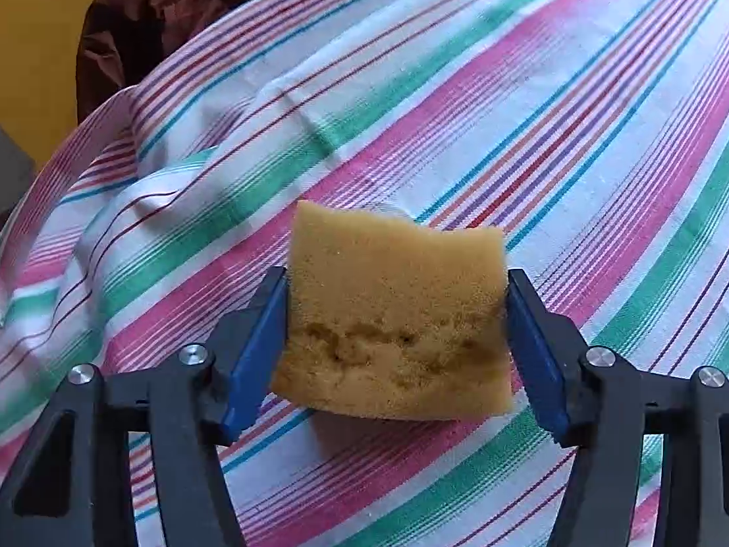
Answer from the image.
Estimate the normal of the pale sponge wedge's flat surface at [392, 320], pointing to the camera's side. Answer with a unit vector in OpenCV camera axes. x=-0.08, y=-0.02, z=-1.00
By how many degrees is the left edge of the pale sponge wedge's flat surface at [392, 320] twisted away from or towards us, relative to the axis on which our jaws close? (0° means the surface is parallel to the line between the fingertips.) away by 1 deg
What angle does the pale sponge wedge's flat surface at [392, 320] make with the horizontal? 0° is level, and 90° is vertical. 14 deg
